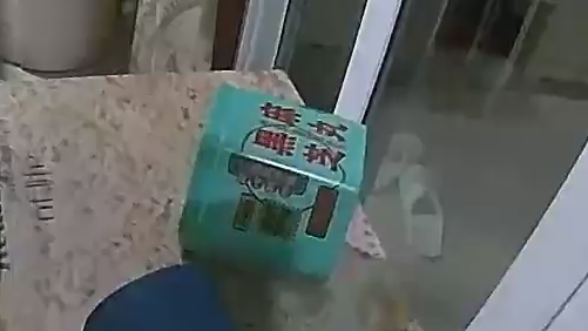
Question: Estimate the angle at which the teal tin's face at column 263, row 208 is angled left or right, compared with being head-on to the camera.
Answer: 3° left

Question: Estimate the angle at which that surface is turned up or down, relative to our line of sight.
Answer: 16° down

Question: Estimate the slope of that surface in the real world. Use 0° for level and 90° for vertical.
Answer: 63°

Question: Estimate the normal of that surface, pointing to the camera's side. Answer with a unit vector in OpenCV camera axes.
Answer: [-0.01, 0.22, -0.98]

